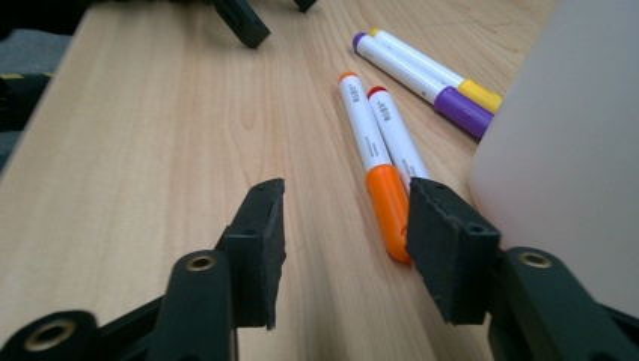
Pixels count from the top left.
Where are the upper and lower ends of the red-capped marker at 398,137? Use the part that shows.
374,87 and 422,188

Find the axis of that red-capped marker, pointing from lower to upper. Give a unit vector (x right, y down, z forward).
x=-0.18, y=-0.77, z=0.61

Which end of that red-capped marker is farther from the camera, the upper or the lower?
upper

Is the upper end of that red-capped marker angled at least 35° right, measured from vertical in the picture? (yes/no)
no

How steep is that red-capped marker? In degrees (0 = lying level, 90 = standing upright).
0°

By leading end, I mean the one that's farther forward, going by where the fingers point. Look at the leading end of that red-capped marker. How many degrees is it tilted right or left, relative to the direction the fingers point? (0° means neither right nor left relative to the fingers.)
13° left

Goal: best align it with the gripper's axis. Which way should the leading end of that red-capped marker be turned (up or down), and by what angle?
turn it 34° down

